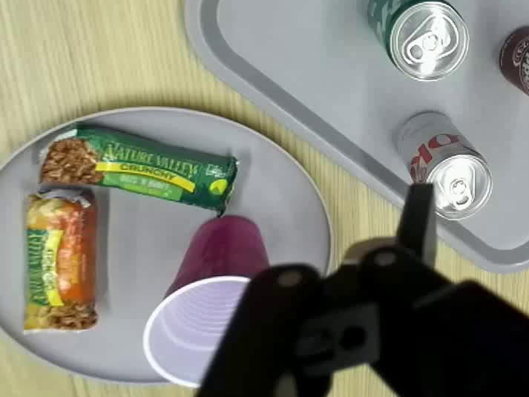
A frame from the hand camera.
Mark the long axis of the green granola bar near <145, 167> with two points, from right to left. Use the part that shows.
<233, 186> and <44, 146>
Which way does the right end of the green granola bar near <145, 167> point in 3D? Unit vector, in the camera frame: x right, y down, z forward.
[0.97, 0.23, 0.01]
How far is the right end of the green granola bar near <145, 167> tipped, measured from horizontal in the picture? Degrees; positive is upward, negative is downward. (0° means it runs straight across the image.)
-12
